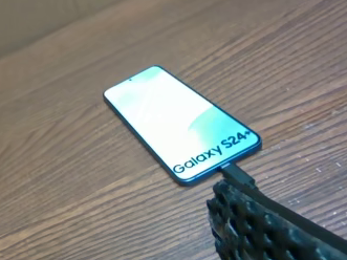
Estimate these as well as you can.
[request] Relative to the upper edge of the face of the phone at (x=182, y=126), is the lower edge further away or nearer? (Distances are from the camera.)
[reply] Nearer
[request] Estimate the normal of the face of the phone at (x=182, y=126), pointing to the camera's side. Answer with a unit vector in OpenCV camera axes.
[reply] [-0.17, -0.70, -0.70]
